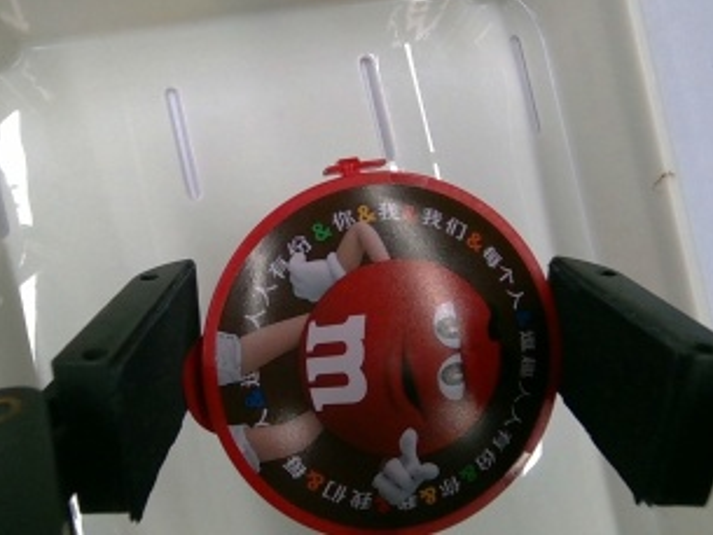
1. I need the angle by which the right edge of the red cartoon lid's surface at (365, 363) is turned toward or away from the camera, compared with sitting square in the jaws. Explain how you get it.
Normal (right, down, forward): [0.13, 0.03, -0.99]
Line between the fingertips: [1.00, 0.00, 0.06]
Result: 4 degrees away
